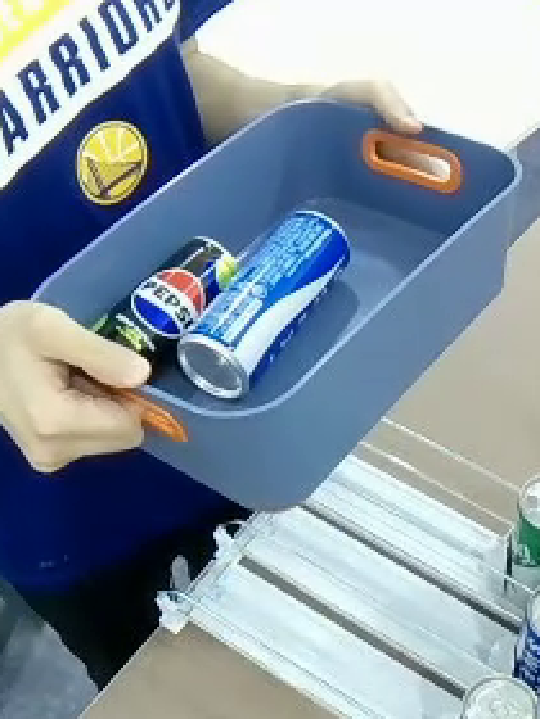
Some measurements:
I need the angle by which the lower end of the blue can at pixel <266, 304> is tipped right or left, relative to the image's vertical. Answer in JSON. {"direction": "left", "degrees": 39}
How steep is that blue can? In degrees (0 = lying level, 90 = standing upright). 5°
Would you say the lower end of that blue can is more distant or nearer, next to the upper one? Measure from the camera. Nearer
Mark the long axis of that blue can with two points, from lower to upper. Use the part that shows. <200, 388> and <334, 221>
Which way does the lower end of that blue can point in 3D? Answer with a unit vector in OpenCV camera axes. [-0.53, 0.71, -0.45]
